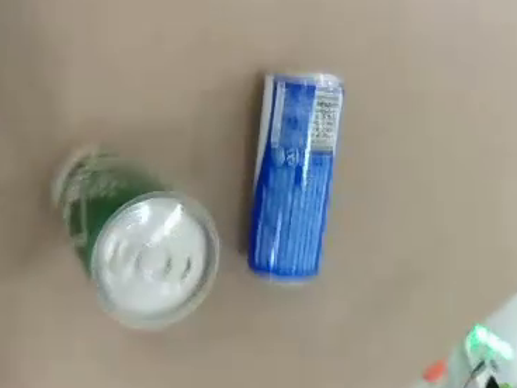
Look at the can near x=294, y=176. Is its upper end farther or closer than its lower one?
Closer
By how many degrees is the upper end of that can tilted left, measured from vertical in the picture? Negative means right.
-6
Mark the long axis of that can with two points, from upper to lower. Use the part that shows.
x=306, y=71 and x=283, y=281
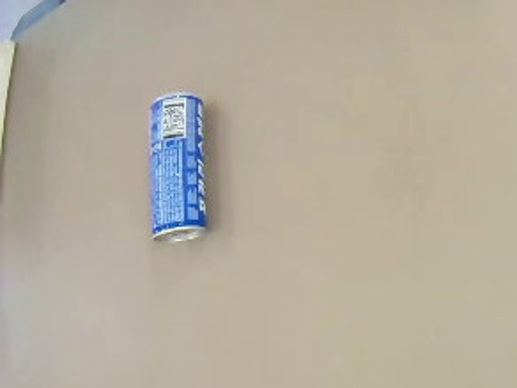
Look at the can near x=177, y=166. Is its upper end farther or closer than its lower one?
Farther
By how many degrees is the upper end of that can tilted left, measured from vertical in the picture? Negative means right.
-1
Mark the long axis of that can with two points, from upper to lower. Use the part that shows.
x=180, y=93 and x=177, y=240
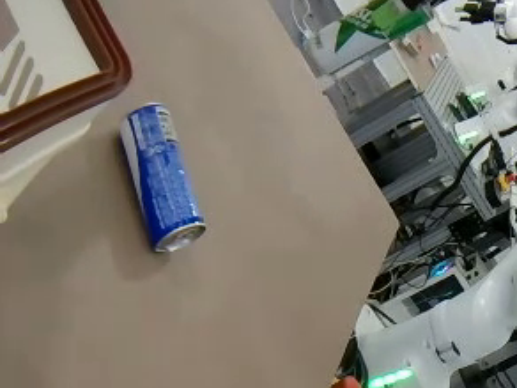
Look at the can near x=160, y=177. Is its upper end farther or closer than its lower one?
Farther
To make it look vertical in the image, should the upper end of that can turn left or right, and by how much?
Turn it 17 degrees right
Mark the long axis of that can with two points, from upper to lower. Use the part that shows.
x=141, y=107 and x=183, y=246
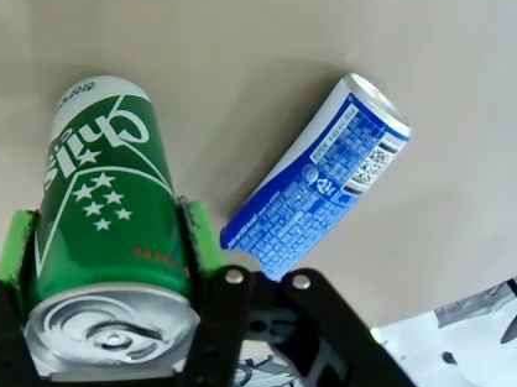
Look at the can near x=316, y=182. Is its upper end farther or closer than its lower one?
Closer
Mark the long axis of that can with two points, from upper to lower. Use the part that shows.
x=385, y=95 and x=241, y=264
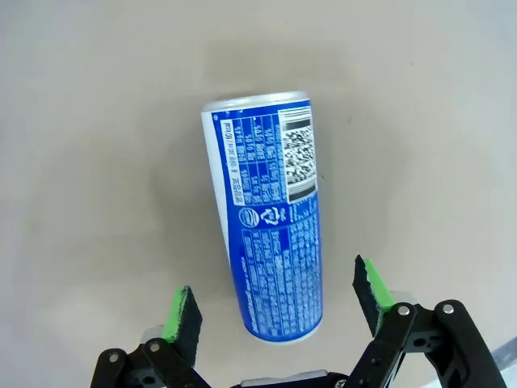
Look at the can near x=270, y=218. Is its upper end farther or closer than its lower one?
Closer
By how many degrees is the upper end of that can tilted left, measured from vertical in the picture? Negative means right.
8
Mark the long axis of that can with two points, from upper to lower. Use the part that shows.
x=253, y=96 and x=287, y=342
